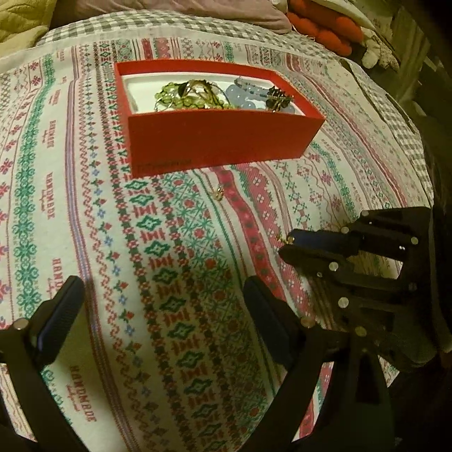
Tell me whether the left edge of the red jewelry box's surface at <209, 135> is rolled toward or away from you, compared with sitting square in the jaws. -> toward
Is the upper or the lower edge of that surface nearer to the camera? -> upper
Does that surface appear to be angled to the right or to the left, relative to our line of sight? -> right
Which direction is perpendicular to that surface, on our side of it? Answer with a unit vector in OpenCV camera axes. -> x=0.37, y=0.87, z=-0.32
